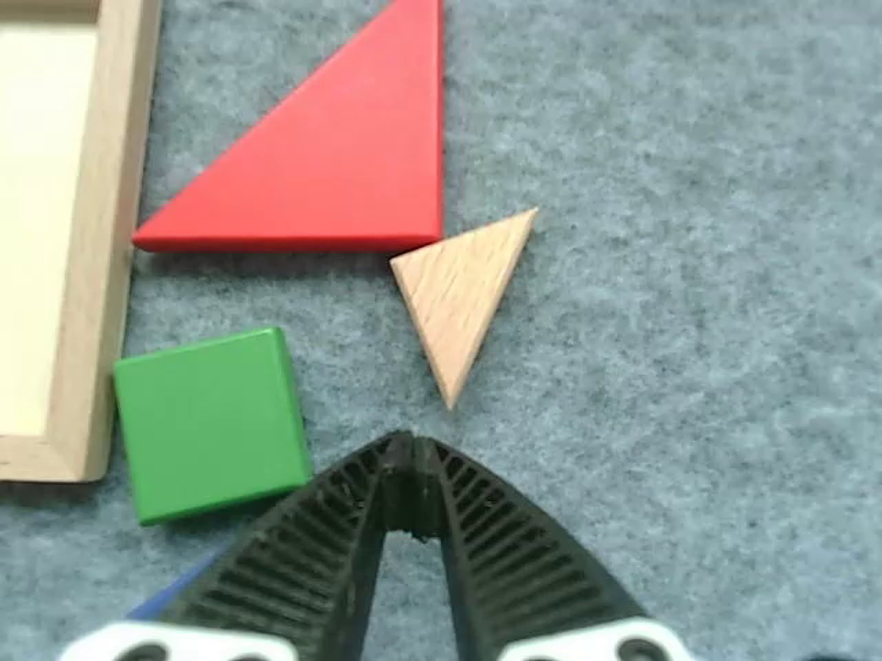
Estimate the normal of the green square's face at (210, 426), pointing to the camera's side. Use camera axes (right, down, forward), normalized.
[-0.03, -0.17, -0.99]
